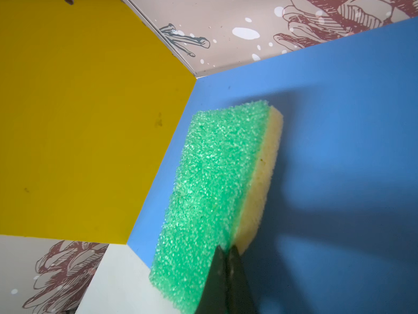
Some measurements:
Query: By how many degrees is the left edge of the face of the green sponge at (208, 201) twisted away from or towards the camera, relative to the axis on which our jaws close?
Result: 35° away
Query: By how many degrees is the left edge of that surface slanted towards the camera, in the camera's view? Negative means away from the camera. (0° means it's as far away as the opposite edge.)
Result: -40
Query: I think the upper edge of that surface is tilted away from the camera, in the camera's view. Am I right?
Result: Yes
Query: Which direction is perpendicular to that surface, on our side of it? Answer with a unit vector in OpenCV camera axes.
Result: [-0.63, -0.32, -0.70]
